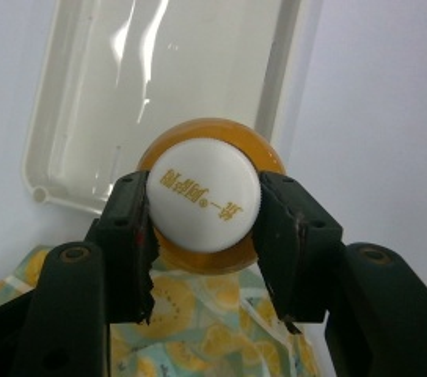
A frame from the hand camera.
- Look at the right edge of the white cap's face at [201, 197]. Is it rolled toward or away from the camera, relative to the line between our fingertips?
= Toward.
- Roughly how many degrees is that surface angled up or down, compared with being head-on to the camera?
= 1° down.
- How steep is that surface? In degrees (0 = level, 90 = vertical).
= 1°.
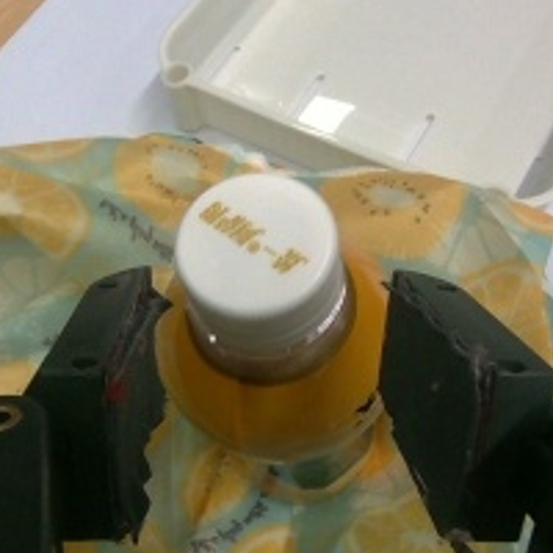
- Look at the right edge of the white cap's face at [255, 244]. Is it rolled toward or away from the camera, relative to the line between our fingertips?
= Toward.
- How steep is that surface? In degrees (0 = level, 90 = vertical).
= 1°.
